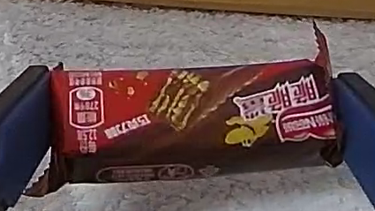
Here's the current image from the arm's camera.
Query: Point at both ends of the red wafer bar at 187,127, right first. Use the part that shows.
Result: 337,113 and 36,134
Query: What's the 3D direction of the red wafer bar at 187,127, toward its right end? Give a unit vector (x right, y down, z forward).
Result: x=0.99, y=-0.07, z=0.13
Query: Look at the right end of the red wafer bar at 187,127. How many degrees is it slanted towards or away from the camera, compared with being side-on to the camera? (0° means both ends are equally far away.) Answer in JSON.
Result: {"direction": "away", "degrees": 8}
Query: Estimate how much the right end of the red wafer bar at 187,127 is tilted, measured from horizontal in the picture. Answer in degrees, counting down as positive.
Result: -4
